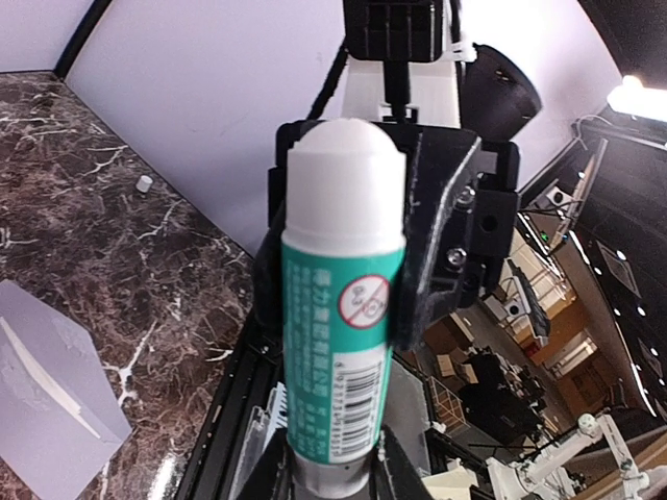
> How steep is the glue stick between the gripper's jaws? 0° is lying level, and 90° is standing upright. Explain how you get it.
Ends: upper (348, 119); lower (332, 498)
Axis, lower to upper (right, down, forward): (0.02, -0.95, -0.30)
Up: (0.70, -0.64, -0.31)
Result: 46 degrees.
